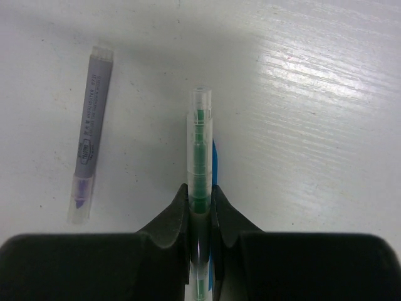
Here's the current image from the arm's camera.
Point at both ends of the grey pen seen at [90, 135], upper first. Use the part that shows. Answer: [103, 48] and [77, 223]
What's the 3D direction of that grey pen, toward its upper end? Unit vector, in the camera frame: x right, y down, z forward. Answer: (0.29, -0.90, -0.33)
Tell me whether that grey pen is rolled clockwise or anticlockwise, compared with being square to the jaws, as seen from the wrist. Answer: clockwise
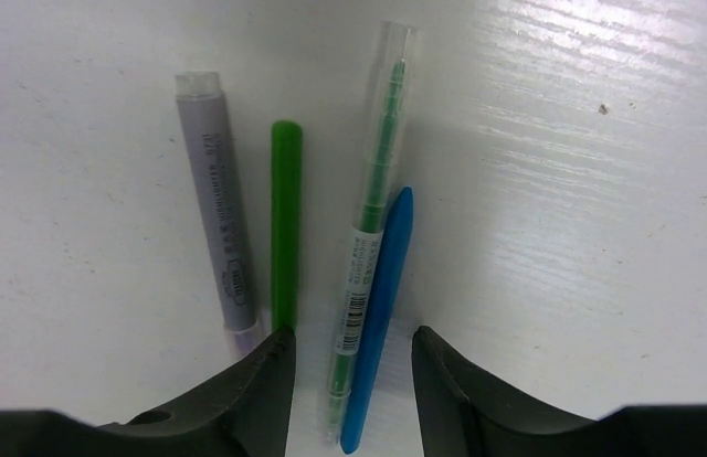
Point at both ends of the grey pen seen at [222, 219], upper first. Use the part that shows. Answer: [192, 71] and [250, 353]
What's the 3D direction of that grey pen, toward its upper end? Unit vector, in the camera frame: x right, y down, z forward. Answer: (-0.05, -0.92, -0.40)
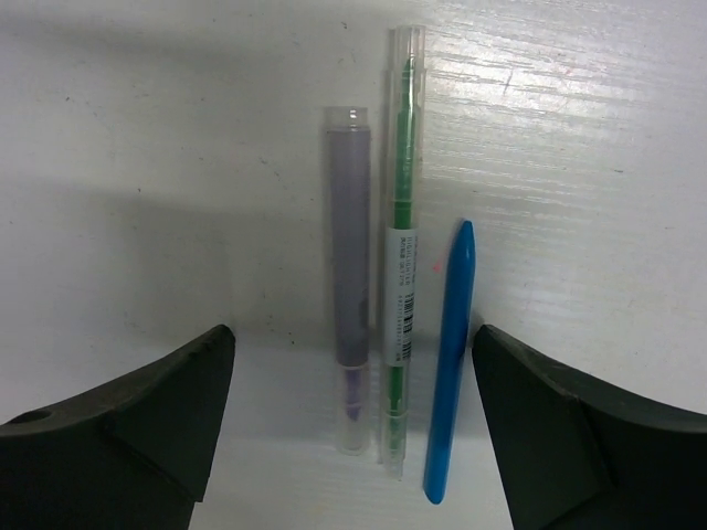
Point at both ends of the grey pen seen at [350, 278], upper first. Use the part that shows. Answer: [349, 107] and [352, 453]
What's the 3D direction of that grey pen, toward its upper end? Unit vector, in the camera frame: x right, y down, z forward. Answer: (-0.01, -0.93, -0.38)
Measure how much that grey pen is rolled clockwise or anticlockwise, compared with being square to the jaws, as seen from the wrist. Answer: 0 degrees
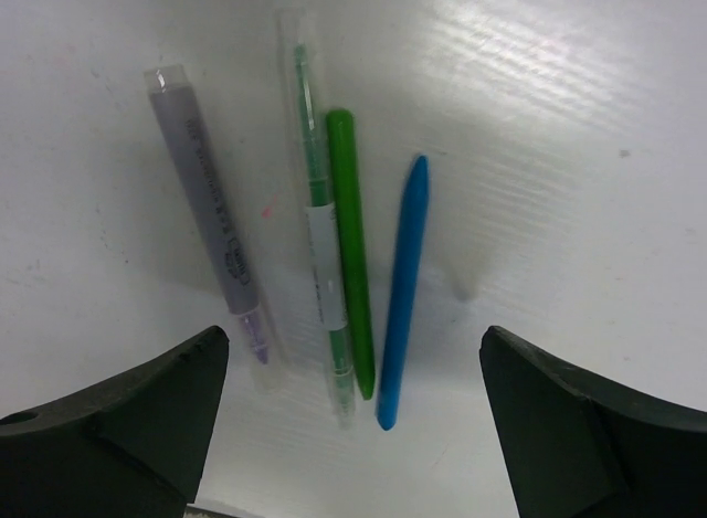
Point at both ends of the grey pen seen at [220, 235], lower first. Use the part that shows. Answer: [276, 384] and [158, 68]
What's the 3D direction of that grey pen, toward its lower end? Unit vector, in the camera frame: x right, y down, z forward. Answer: (0.19, 0.87, 0.46)
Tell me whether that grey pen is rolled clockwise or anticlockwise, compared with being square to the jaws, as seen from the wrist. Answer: anticlockwise
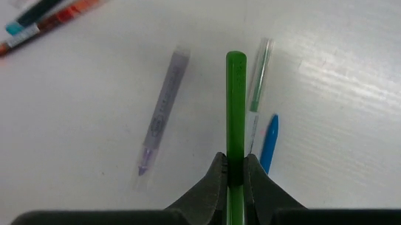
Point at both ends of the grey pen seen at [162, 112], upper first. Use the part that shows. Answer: [182, 48] and [141, 177]
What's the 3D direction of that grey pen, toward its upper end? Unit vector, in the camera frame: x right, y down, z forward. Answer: (0.32, -0.92, -0.23)
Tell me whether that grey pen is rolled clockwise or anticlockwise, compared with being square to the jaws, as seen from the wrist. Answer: clockwise
